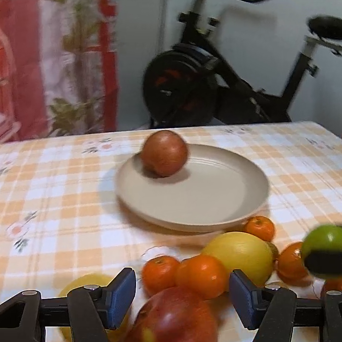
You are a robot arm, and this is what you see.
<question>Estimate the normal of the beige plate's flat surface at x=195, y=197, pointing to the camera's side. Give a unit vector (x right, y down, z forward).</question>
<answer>[0.04, -0.84, -0.53]</answer>
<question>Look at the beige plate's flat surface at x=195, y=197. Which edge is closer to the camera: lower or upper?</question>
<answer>the lower edge</answer>
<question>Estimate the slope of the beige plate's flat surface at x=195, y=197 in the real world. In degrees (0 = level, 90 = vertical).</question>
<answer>2°</answer>
